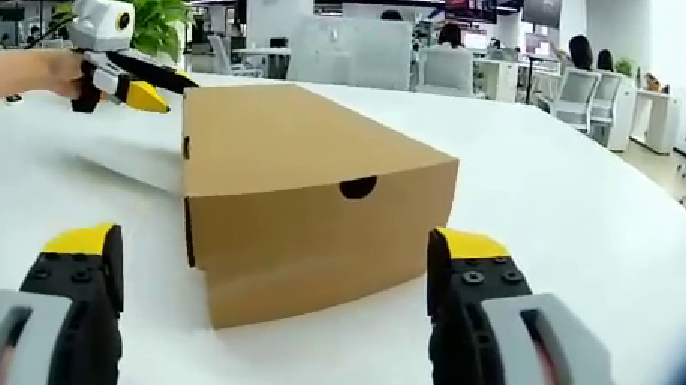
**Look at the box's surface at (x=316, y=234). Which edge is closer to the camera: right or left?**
Left

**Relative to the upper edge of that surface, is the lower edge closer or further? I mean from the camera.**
Further

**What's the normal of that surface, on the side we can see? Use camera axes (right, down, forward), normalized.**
x=0.46, y=0.47, z=-0.75

